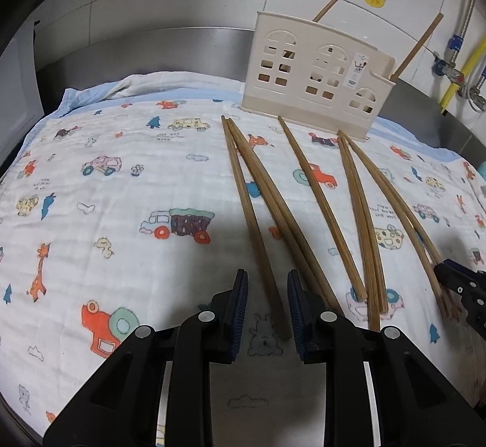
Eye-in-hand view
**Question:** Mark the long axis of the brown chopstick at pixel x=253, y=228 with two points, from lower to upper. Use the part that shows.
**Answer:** x=286, y=340 and x=223, y=115

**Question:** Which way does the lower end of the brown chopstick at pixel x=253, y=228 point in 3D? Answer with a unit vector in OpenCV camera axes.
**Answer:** [0.21, 0.82, -0.53]

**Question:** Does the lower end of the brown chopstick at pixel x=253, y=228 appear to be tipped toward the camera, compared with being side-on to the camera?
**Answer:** yes

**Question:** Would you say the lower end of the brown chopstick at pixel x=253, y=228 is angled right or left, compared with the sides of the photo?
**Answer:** right

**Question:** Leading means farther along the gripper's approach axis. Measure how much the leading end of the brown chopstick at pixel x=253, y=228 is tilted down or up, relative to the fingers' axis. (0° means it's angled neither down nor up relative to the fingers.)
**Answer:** up by 43°

